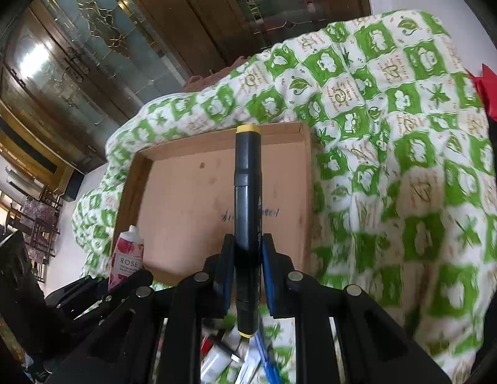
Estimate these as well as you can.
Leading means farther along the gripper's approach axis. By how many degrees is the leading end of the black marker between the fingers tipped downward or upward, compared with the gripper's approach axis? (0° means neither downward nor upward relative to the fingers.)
up by 75°
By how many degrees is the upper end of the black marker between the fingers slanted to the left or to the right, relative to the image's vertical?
0°
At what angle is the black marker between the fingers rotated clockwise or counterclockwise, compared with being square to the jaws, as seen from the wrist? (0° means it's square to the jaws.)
0°
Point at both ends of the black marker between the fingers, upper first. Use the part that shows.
<248, 125> and <247, 337>
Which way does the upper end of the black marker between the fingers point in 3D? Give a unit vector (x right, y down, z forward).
x=0.01, y=-1.00, z=-0.02
